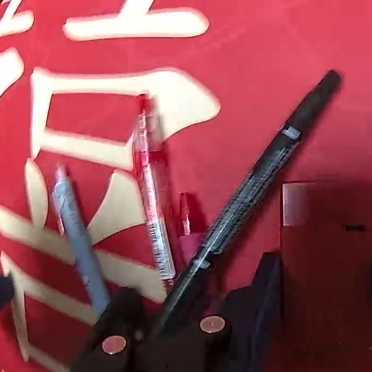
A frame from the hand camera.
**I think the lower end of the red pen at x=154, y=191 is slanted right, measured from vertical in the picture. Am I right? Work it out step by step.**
Ends: lower x=175, y=287; upper x=144, y=94
Result: Yep

